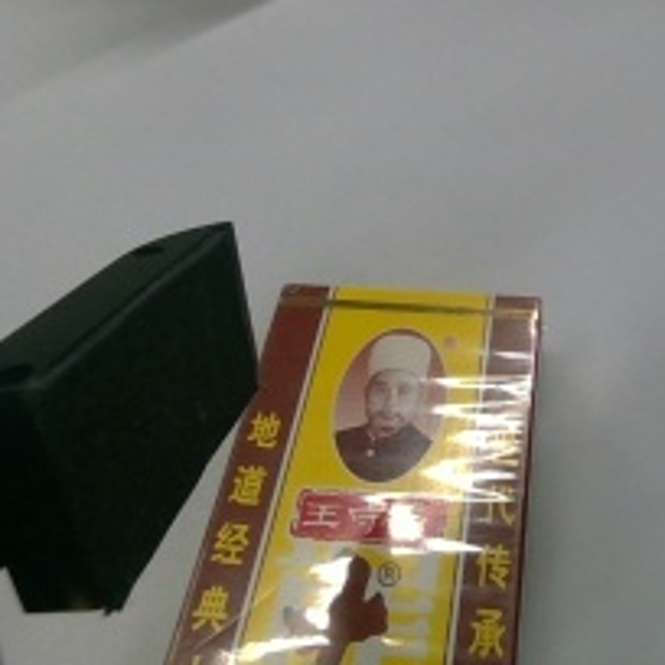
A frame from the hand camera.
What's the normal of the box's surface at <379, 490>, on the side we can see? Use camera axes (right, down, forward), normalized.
x=-0.21, y=-0.51, z=-0.83
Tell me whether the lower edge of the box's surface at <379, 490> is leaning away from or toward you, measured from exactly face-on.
toward
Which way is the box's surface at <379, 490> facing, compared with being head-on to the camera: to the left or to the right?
left
